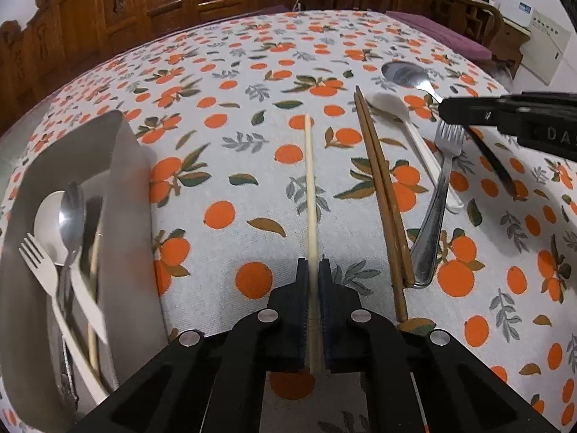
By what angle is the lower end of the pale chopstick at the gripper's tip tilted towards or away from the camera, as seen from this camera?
Towards by 35°.
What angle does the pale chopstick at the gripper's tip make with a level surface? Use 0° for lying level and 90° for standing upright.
0°.
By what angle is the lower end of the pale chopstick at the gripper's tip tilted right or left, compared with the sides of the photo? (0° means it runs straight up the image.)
Right by 2°.
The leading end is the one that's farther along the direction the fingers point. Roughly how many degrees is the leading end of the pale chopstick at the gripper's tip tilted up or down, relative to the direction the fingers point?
Up by 39°.
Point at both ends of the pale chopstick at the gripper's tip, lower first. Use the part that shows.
(316,373) and (308,114)
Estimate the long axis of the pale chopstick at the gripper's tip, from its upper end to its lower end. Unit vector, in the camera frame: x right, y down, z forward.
x=-0.02, y=0.85, z=-0.53
